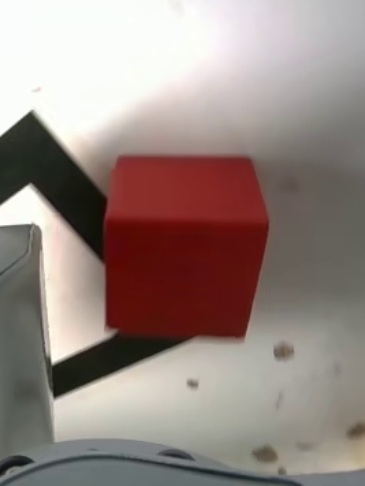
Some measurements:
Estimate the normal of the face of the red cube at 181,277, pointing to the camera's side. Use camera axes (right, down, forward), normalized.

x=0.01, y=0.54, z=-0.84

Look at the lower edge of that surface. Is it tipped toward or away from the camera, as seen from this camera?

away

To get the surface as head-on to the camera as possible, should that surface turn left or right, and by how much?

0°

